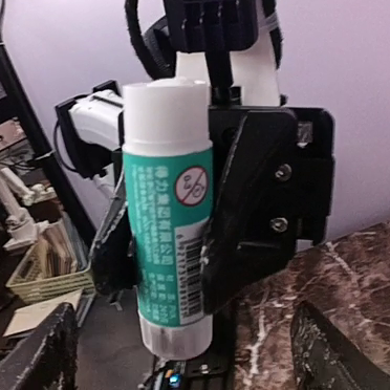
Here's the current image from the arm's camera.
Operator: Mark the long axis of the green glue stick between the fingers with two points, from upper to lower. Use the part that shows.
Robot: (164, 78) and (175, 359)
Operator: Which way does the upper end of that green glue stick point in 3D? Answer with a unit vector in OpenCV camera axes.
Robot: x=-0.01, y=-0.94, z=-0.33
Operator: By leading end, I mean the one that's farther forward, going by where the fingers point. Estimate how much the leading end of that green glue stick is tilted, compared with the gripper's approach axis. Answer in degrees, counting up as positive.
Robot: 75
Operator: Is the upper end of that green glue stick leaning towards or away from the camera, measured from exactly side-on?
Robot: towards the camera
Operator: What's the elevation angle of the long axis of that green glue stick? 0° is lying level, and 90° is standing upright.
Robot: 68°
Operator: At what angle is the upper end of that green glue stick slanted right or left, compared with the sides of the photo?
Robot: left by 2°
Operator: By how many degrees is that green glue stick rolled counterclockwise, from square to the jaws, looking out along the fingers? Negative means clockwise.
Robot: 1
